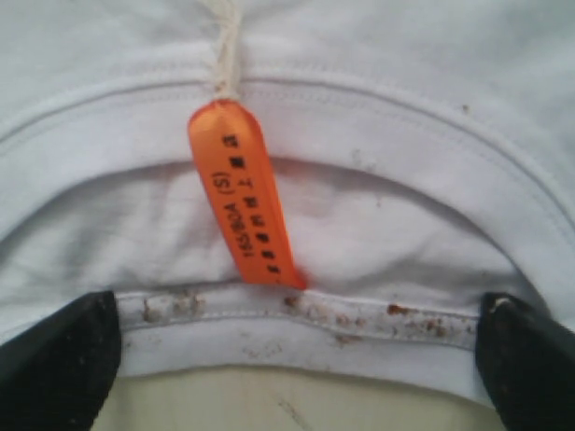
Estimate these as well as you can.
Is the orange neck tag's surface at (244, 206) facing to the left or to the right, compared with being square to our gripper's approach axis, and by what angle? 4° to the left.
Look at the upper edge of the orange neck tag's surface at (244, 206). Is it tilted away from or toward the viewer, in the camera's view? Toward the viewer.
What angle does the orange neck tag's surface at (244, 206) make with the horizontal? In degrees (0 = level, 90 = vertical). 13°.
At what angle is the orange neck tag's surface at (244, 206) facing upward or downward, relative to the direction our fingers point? 8° downward.
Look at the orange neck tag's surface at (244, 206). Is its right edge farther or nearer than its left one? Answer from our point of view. Nearer.
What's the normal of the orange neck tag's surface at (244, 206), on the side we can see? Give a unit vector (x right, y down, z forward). (-0.08, 0.50, -0.86)
